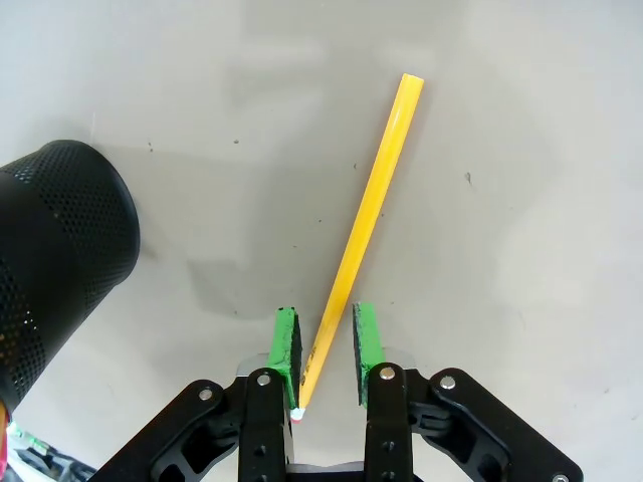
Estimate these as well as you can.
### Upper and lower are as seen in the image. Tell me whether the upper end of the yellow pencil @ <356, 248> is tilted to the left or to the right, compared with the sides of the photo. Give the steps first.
Ends: upper <413, 76>; lower <293, 420>
Result: To the right

